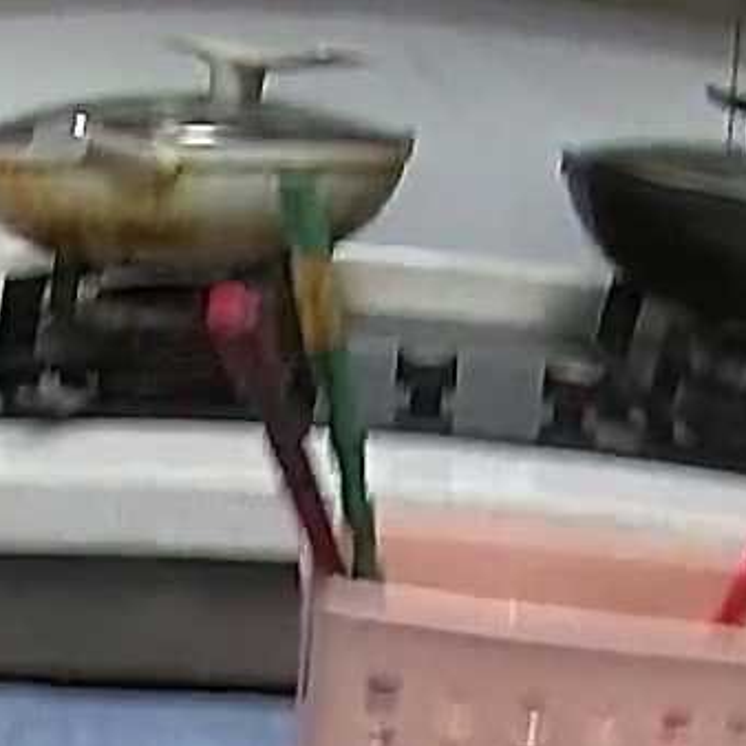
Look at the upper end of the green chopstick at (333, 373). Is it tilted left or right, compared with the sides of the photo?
Left.

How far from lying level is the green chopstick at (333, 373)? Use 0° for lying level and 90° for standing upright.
76 deg.

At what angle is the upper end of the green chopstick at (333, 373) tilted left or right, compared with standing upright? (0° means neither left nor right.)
Left by 13 deg.

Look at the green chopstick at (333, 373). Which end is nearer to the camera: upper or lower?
Upper.

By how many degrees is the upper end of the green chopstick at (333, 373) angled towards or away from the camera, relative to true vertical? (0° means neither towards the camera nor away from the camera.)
Towards by 4 deg.

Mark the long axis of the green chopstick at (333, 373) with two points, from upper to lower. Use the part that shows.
(291, 172) and (370, 577)

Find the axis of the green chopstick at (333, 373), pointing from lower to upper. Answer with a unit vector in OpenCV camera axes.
(-0.15, -0.95, -0.27)

